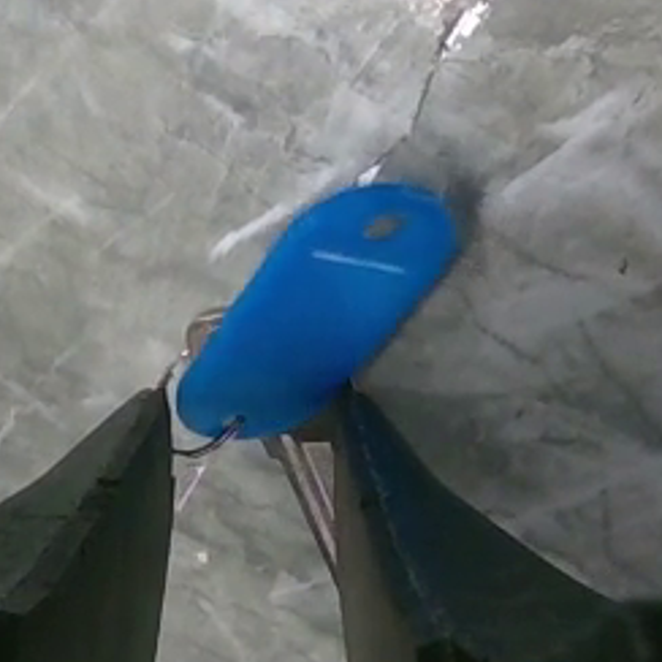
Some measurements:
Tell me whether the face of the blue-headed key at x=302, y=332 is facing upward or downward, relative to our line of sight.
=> Down
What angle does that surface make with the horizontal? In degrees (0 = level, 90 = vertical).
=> 28°
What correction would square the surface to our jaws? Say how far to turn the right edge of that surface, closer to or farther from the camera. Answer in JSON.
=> {"turn": "none", "degrees": 0}
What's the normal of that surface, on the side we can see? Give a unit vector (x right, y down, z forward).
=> (0.03, 0.69, -0.72)
